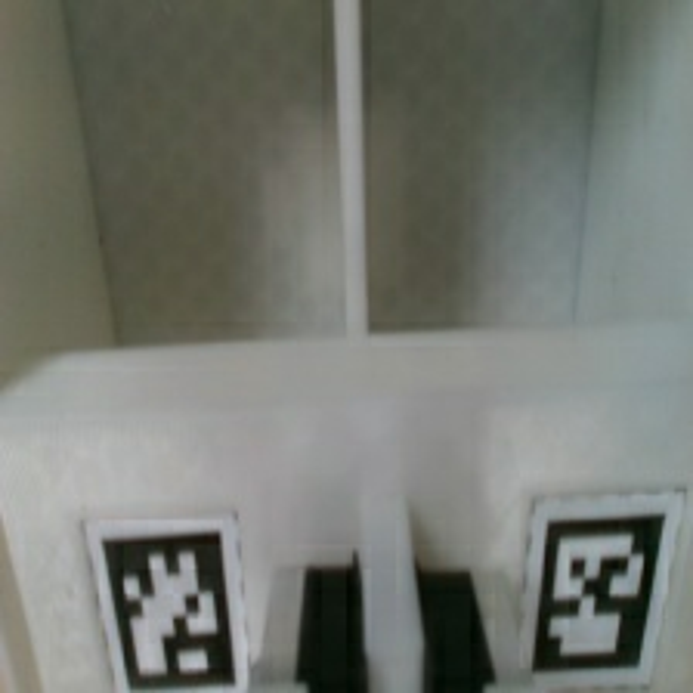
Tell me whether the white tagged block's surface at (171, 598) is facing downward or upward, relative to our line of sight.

Down

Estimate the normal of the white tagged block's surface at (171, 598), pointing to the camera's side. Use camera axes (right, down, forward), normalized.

(0.00, 0.41, -0.91)

